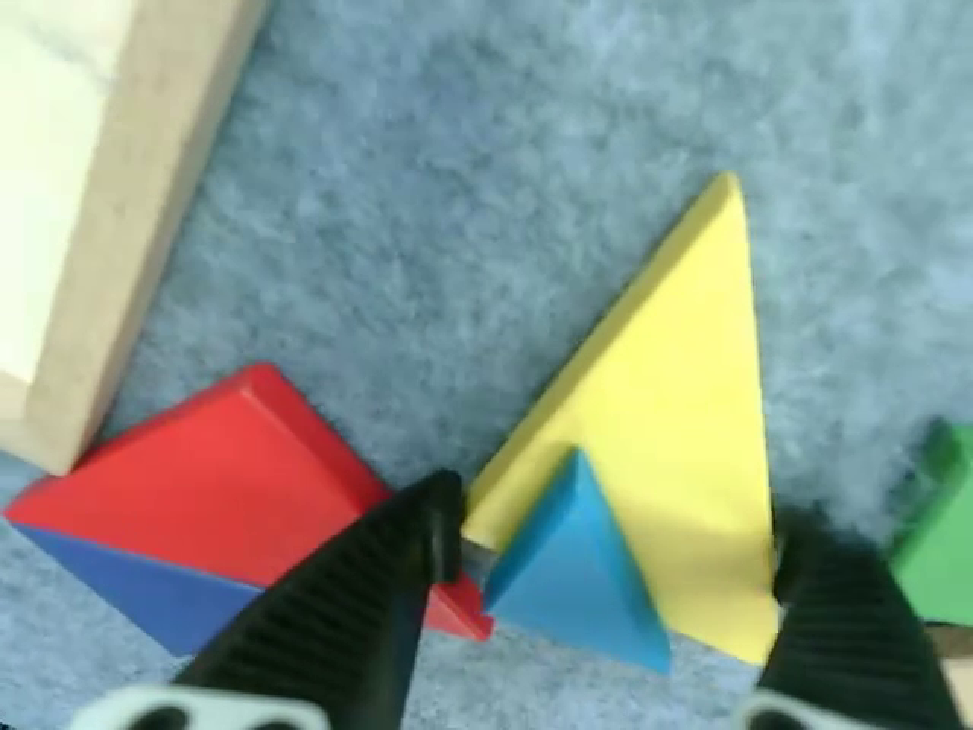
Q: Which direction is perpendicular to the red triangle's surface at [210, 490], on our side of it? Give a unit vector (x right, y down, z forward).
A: [-0.17, 0.60, -0.78]
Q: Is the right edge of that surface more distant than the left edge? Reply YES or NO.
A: NO
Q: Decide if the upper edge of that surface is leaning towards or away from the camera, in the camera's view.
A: towards
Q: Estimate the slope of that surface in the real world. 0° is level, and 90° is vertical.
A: 1 degree
